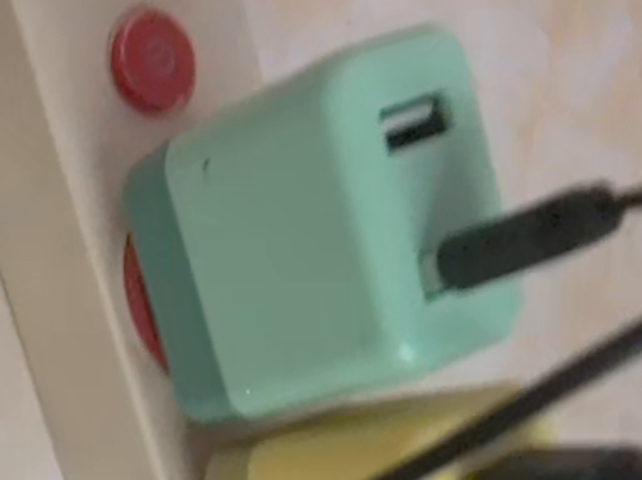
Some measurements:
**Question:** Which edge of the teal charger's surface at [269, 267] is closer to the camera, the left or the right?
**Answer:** the right edge

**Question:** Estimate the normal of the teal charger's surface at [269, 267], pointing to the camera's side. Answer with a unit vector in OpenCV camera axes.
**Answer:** (-0.61, 0.19, -0.77)

